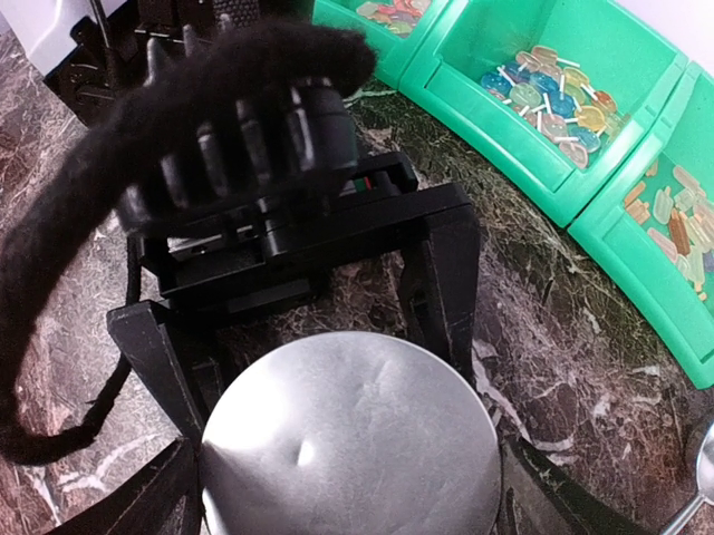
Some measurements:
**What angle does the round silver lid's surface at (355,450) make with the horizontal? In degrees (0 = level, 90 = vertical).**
4 degrees

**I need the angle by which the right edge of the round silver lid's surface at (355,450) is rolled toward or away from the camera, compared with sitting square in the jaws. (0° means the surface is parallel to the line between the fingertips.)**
1 degree toward

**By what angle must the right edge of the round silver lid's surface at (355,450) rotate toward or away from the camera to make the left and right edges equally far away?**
turn it 1 degree away from the camera

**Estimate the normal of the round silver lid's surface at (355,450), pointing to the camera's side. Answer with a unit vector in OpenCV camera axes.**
(-0.01, -0.45, -0.89)

